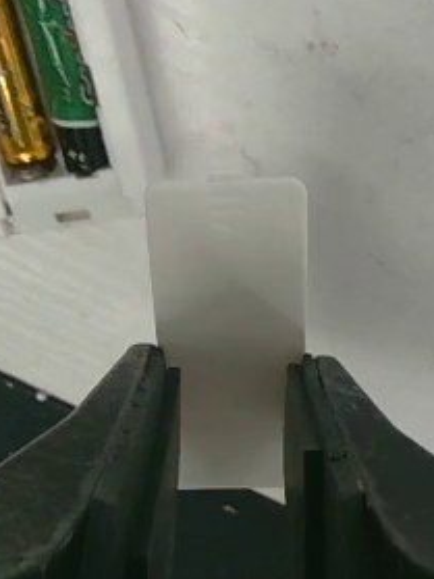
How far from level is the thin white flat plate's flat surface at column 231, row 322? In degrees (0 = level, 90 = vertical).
5 deg

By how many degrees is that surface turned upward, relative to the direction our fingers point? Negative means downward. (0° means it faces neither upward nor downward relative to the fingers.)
20

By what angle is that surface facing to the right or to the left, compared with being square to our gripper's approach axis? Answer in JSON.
{"direction": "left", "degrees": 1}

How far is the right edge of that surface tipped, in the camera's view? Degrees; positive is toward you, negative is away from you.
2

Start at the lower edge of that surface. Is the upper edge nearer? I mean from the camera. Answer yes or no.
Yes

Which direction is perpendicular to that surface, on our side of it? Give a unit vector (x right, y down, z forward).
x=-0.04, y=0.54, z=-0.84

